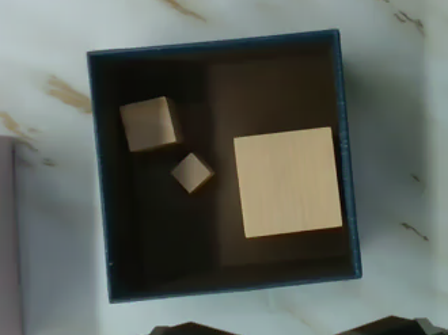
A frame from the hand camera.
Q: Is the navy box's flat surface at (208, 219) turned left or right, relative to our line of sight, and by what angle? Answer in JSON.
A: {"direction": "left", "degrees": 7}
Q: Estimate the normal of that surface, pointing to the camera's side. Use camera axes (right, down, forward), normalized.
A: (-0.10, 0.03, -0.99)
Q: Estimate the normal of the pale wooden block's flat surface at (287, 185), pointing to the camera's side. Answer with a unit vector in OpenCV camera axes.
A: (-0.14, 0.06, -0.99)
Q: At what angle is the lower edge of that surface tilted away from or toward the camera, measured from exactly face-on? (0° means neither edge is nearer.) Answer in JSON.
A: {"direction": "away", "degrees": 5}
